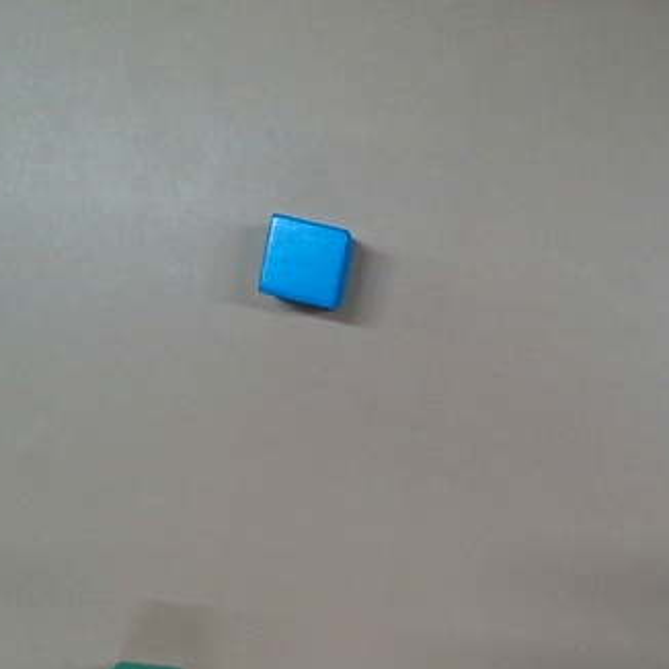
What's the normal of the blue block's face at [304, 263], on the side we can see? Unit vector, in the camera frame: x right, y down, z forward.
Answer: [-0.07, -0.02, -1.00]
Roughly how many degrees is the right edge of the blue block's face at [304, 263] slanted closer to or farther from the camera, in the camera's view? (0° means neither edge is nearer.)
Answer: Closer to the camera by 6°.
